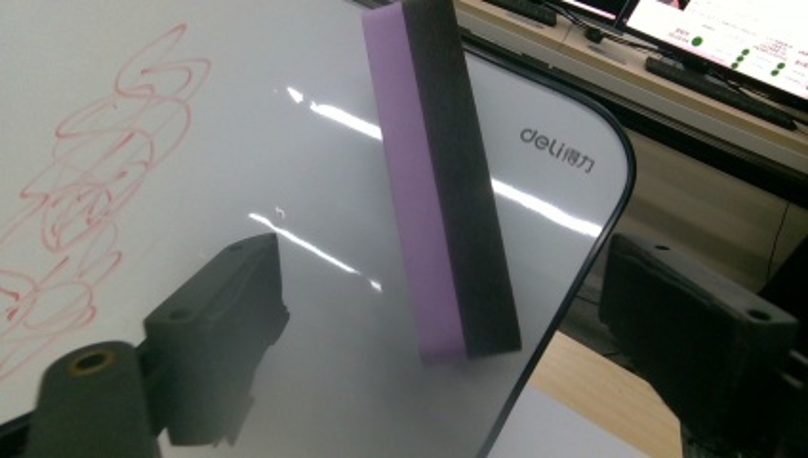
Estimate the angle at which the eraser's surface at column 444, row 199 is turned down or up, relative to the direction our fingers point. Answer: Up by 22 degrees
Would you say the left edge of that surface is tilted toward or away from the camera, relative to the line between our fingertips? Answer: Away
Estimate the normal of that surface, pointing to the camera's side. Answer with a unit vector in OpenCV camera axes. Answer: (-0.20, -0.07, -0.98)
